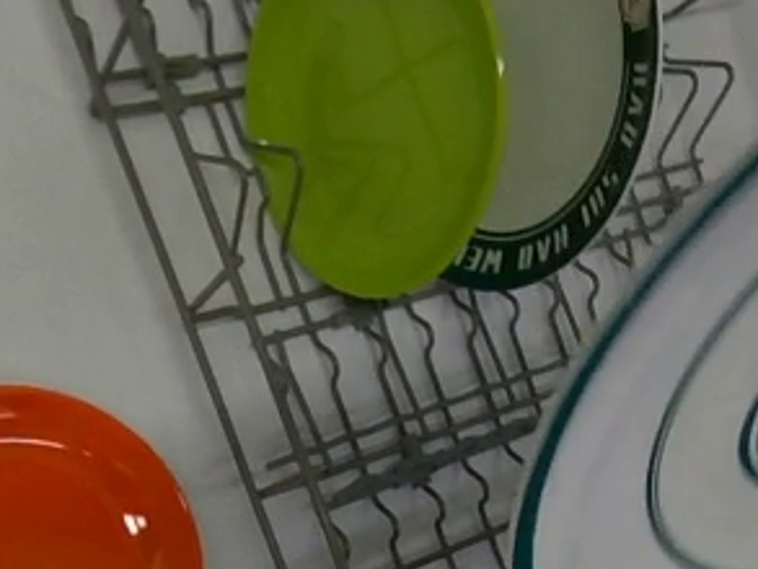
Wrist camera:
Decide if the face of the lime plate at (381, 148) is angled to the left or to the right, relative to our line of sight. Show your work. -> Normal (right, down, forward): [-0.67, 0.09, -0.73]
Result: Left.
